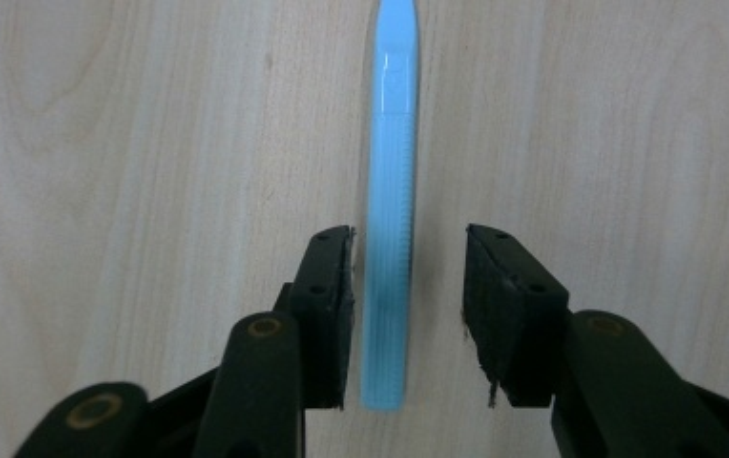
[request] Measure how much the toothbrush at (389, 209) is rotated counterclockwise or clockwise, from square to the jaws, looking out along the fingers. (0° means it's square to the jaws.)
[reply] 2° clockwise.
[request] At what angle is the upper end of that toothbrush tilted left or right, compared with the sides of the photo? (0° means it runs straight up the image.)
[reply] 2° right.
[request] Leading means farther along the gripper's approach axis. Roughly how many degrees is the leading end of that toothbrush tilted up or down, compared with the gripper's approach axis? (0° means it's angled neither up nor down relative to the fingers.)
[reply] 74° up.
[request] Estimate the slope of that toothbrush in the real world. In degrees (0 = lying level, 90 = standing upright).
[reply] 1°.
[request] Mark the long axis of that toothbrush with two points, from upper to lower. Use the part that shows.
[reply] (397, 0) and (380, 409)
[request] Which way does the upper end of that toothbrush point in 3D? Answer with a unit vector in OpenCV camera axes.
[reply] x=0.04, y=-1.00, z=-0.03
